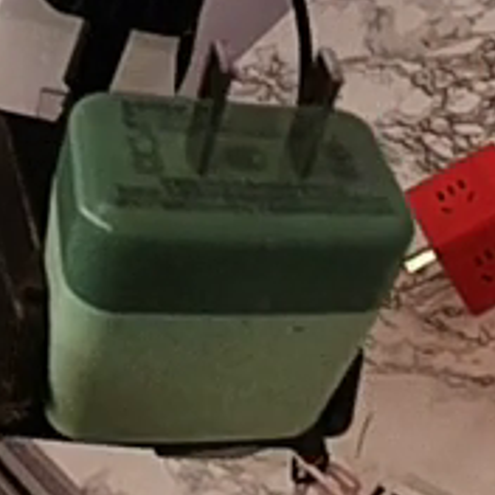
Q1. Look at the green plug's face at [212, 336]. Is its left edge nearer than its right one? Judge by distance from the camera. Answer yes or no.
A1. yes

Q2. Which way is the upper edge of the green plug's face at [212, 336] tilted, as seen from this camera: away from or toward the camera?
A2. toward

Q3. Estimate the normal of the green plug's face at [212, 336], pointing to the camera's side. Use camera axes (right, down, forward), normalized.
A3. x=0.22, y=0.69, z=-0.69

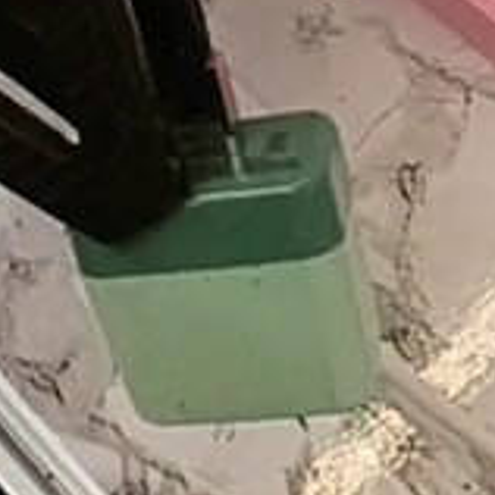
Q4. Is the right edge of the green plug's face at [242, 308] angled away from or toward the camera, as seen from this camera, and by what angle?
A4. toward by 11 deg

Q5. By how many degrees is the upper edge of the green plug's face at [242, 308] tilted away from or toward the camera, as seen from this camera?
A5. toward by 38 deg

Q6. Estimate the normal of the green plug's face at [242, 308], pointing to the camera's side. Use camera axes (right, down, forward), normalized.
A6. x=-0.14, y=0.57, z=-0.81

